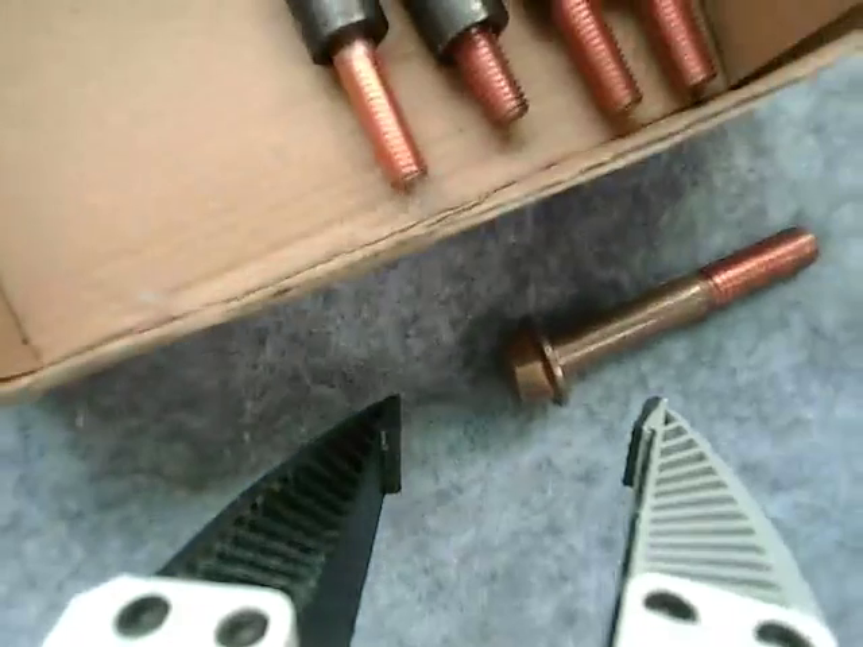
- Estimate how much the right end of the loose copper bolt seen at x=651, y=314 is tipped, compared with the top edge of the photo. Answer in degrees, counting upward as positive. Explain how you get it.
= Ends: right x=815, y=236; left x=512, y=380
Result: 25
